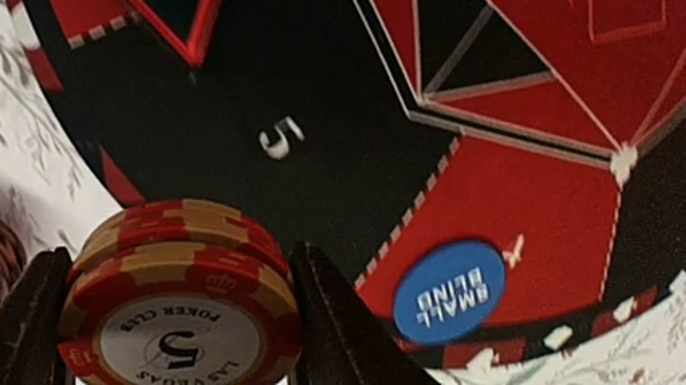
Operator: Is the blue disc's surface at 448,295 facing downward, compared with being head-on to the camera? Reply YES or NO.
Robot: YES
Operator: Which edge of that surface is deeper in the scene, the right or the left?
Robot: The right edge
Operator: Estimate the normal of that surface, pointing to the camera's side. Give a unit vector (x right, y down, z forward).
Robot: x=0.24, y=0.39, z=-0.89
